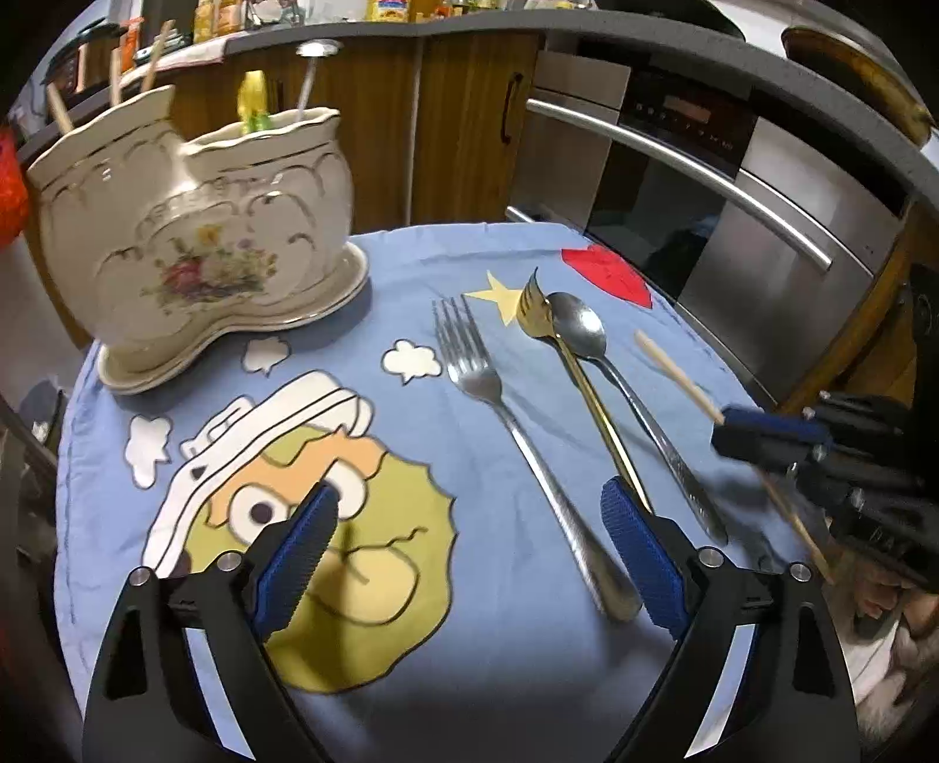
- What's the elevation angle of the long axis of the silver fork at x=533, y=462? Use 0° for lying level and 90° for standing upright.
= 1 degree
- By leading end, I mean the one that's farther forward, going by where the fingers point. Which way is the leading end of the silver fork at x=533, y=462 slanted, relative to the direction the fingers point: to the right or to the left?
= left
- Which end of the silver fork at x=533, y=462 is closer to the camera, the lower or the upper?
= lower
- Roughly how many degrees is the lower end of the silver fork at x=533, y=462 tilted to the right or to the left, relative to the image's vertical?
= right by 32 degrees
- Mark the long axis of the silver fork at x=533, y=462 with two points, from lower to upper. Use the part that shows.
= x=630, y=620 and x=433, y=303
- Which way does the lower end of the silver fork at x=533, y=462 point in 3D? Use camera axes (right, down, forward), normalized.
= x=0.43, y=0.72, z=-0.55
